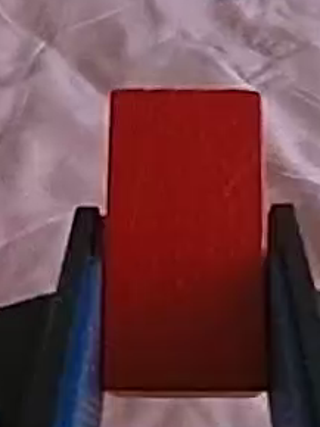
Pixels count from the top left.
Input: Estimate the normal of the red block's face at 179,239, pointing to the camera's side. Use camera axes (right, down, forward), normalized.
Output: x=-0.08, y=-0.24, z=-0.97
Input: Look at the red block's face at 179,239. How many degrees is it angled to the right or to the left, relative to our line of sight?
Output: left by 4°
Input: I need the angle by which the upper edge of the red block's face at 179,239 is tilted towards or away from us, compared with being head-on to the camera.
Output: away by 12°
